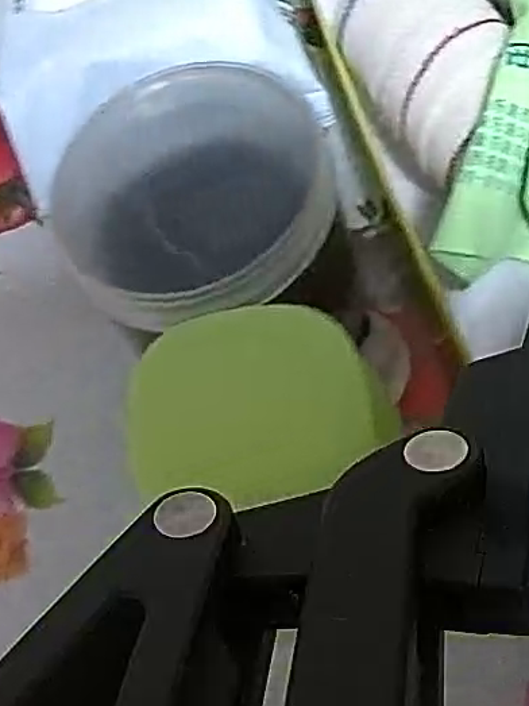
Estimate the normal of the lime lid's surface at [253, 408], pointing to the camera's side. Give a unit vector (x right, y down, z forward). (-0.24, -0.43, -0.87)
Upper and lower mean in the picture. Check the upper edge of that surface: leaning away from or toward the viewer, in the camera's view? Away.
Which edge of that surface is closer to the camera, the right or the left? Right.
